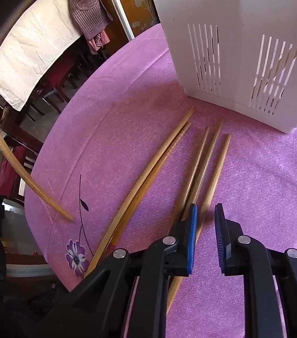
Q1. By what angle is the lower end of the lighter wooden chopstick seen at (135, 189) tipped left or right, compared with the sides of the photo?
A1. left by 32 degrees

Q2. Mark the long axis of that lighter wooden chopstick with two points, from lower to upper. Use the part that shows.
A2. (88, 277) and (195, 107)

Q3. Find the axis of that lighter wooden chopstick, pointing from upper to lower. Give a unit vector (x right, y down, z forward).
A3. (-0.57, 0.82, -0.04)

